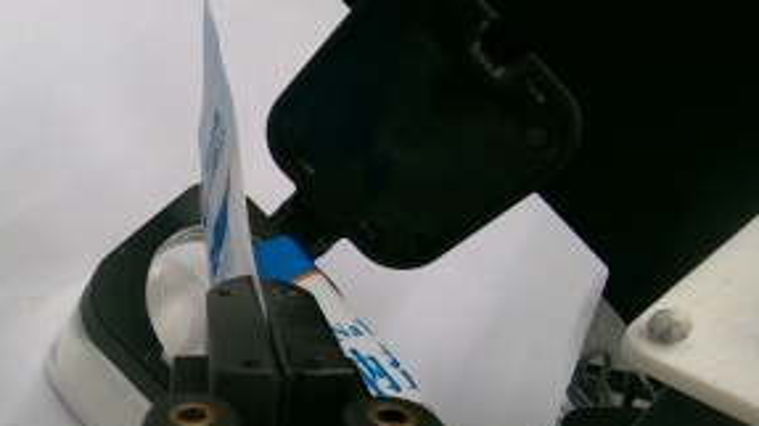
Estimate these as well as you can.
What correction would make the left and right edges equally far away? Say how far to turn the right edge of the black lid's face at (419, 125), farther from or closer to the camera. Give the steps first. Normal (right, down, forward): x=-0.25, y=0.34, z=-0.91
Result: Turn it farther from the camera by 11 deg.
